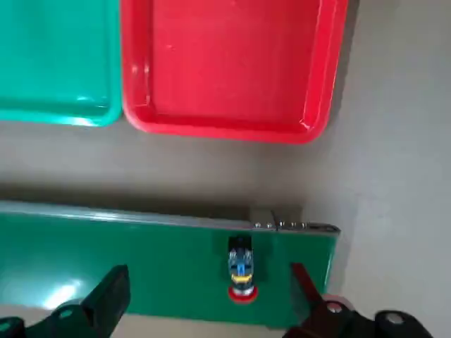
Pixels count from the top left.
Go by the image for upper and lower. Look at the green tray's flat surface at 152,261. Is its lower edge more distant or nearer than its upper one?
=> More distant
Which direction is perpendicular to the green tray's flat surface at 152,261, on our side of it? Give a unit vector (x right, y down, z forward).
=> [-0.04, 0.26, -0.96]
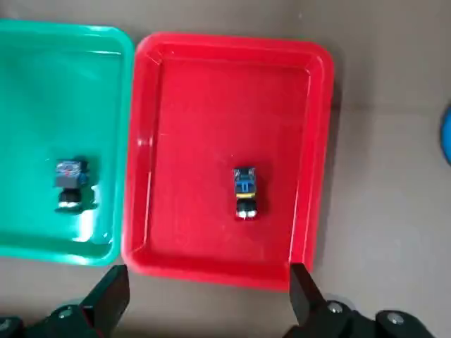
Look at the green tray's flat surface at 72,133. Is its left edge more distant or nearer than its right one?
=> More distant
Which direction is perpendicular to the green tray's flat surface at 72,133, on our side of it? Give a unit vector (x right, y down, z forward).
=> [-0.07, 0.05, -1.00]
